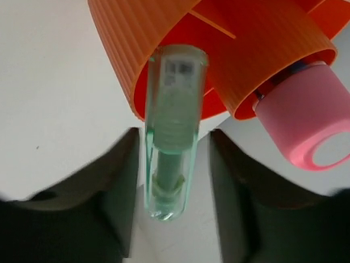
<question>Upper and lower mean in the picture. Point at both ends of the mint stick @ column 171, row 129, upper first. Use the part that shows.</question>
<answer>column 178, row 44 and column 163, row 220</answer>
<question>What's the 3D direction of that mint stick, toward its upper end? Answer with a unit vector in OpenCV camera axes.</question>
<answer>x=0.08, y=-0.91, z=-0.41</answer>
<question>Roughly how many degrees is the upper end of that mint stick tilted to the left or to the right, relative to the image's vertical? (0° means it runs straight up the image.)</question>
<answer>5° right</answer>
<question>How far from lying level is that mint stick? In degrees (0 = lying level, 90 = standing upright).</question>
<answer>39°</answer>
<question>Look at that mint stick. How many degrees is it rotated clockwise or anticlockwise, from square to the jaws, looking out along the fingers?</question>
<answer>6° clockwise</answer>
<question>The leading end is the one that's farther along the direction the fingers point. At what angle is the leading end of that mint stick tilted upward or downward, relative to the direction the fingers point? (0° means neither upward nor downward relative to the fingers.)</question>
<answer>57° up</answer>
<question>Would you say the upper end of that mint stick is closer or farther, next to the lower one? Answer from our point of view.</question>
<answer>Closer</answer>
